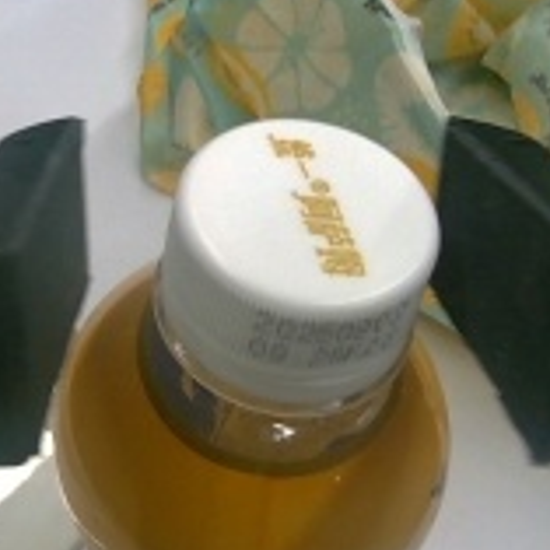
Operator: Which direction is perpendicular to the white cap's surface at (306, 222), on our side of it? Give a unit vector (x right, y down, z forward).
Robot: [0.19, -0.64, -0.75]
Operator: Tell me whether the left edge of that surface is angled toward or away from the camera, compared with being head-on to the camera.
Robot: toward
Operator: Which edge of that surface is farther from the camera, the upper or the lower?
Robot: upper
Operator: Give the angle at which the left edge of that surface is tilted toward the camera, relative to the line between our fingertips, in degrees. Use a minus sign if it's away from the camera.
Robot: 8
